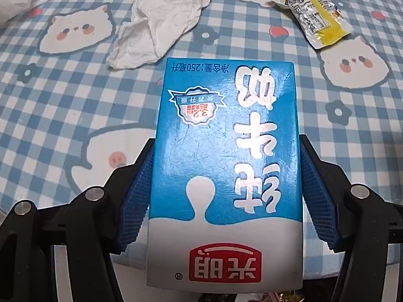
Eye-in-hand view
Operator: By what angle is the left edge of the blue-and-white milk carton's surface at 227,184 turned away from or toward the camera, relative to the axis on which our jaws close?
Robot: 0 deg.
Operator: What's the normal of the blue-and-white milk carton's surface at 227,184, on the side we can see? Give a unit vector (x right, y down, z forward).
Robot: x=-0.08, y=-0.23, z=-0.97
